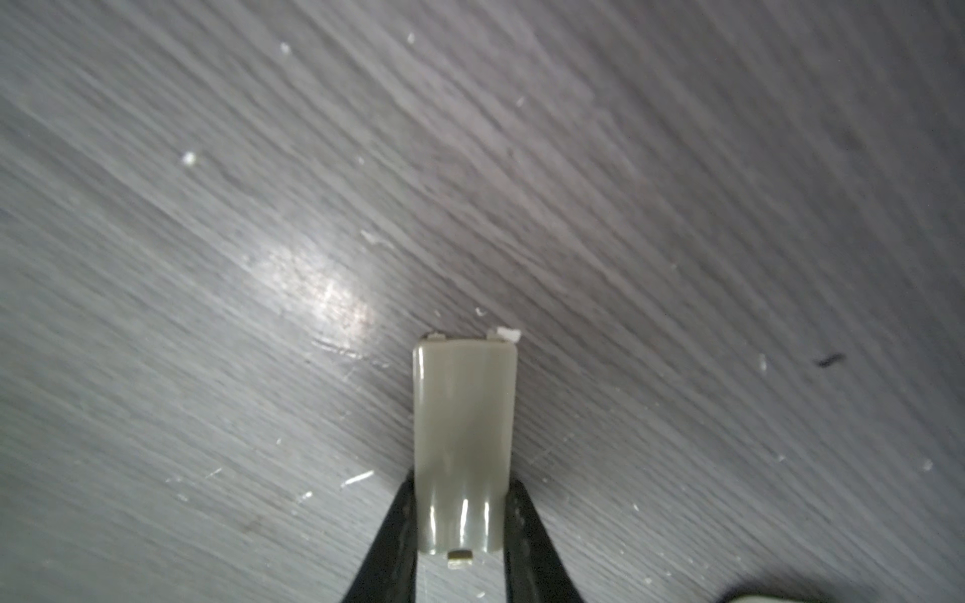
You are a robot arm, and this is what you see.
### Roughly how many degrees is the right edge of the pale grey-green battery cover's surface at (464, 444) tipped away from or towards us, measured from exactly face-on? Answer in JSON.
{"direction": "away", "degrees": 3}

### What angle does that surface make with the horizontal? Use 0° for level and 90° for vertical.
10 degrees

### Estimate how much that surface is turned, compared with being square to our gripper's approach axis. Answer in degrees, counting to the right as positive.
1

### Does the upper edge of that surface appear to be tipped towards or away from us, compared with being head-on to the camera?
towards

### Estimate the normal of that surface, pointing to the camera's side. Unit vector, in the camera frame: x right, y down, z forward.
x=0.09, y=0.20, z=-0.98

